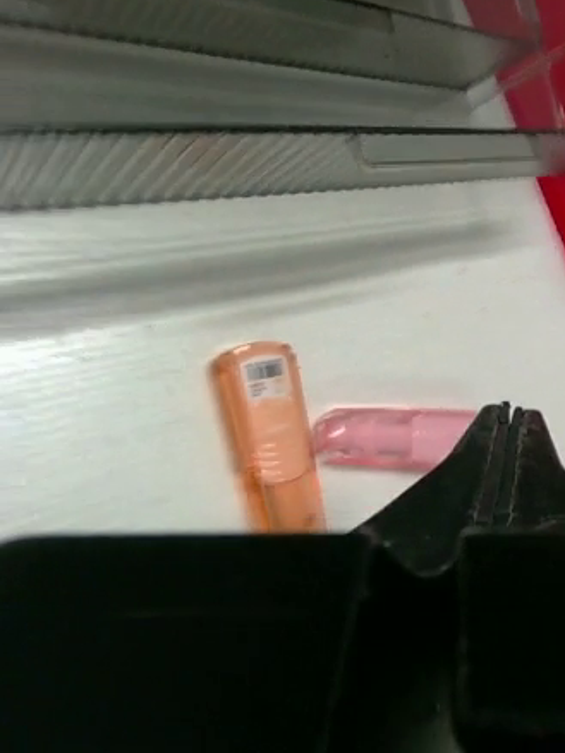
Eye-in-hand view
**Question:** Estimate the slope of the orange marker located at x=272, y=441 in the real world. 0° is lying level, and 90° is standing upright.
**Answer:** 1°

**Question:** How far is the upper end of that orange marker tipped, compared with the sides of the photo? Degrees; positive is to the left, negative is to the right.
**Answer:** 14

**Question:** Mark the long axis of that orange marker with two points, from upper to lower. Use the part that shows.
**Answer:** x=249, y=343 and x=296, y=539

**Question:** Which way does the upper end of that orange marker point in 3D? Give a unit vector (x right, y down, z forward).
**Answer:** (-0.22, -0.97, -0.01)

